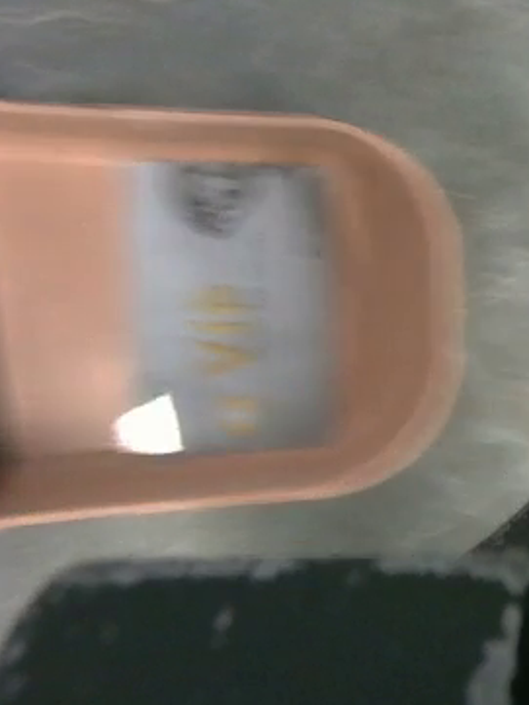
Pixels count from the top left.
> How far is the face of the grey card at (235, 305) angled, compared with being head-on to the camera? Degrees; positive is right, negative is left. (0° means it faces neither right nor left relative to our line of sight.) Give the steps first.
Normal (right, down, forward): [-0.06, 0.09, -0.99]
Result: -5
